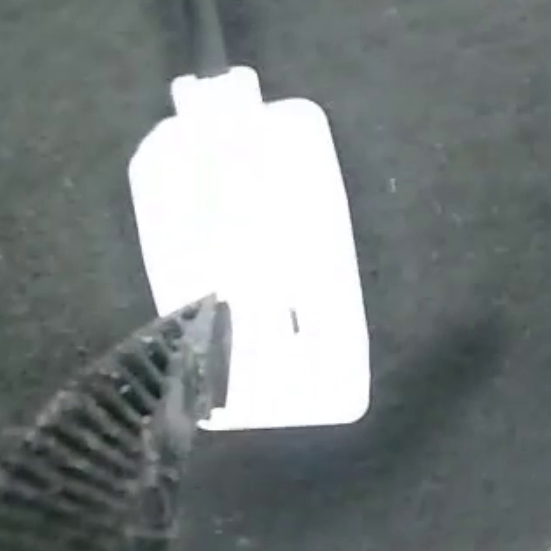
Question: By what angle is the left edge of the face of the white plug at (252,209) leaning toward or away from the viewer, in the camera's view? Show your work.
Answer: Normal (right, down, forward): [0.10, 0.46, -0.88]
Result: toward by 4 degrees

